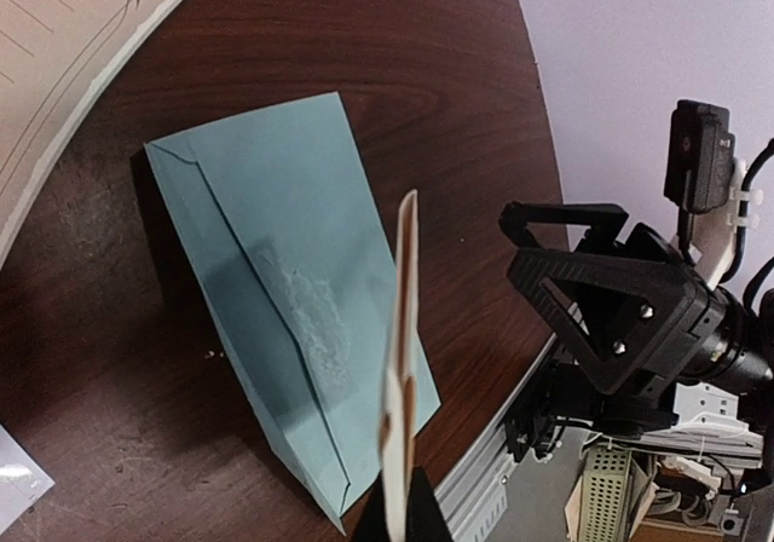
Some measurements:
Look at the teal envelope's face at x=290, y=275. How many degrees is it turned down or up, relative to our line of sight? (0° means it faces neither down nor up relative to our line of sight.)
0 deg
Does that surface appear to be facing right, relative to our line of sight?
yes
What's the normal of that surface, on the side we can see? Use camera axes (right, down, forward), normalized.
[0.74, 0.00, -0.67]
